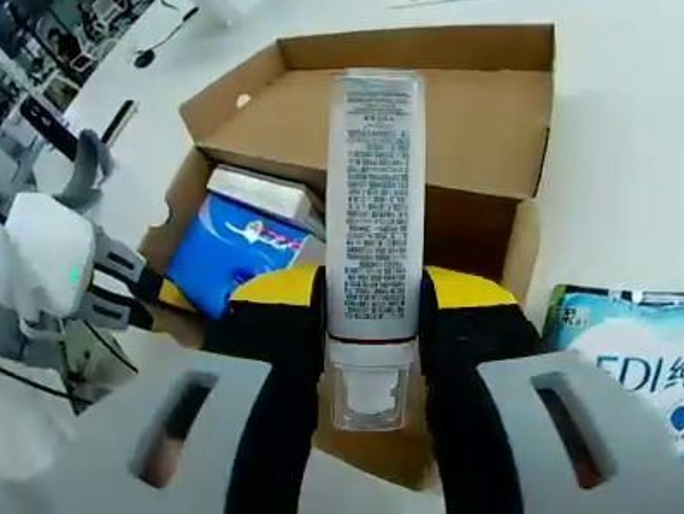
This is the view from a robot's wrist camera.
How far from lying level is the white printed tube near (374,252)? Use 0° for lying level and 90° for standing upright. 30°
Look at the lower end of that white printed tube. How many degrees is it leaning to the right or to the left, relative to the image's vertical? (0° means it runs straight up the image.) 1° to the left
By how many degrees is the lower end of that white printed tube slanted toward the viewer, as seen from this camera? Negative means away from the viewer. -17
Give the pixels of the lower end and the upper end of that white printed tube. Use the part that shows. (368,430) and (376,69)
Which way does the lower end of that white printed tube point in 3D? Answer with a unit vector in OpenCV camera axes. [-0.02, 0.97, 0.23]
